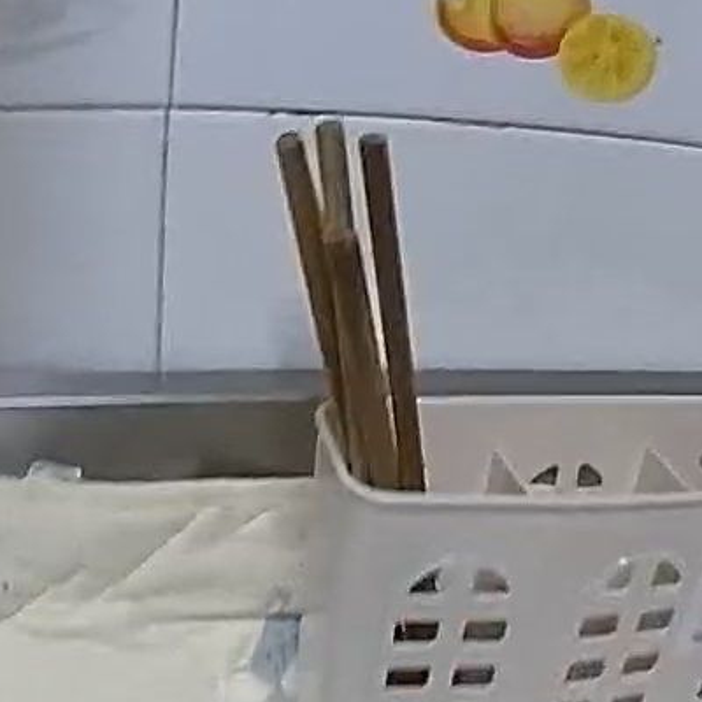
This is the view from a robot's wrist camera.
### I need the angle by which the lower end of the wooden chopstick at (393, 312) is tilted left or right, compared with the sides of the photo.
right by 6 degrees

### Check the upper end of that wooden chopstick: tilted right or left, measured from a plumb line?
left

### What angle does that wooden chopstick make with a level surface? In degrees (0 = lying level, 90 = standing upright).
74 degrees

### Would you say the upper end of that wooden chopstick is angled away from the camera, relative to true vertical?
no

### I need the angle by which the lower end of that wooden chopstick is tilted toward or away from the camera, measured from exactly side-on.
away by 32 degrees

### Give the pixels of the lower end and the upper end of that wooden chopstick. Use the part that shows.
(412, 491) and (372, 133)

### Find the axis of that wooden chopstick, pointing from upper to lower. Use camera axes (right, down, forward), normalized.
(0.12, 0.84, 0.54)

